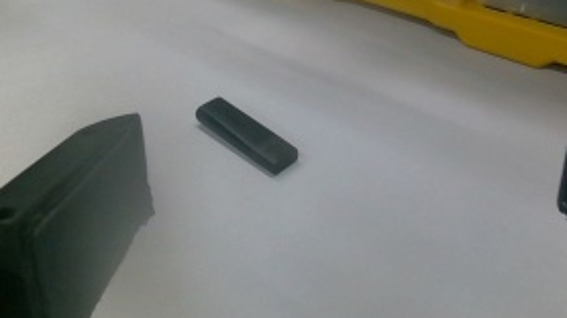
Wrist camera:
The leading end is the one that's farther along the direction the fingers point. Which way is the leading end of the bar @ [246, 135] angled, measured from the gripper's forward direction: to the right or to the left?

Left.

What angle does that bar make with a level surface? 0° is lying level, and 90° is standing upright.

4 degrees.

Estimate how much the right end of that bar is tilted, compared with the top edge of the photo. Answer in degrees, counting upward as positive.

-36

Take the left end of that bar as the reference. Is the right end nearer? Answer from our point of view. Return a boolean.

True

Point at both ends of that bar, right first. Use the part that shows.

[290, 167] and [202, 103]

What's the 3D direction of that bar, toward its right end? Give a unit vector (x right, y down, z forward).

(0.70, 0.50, -0.52)

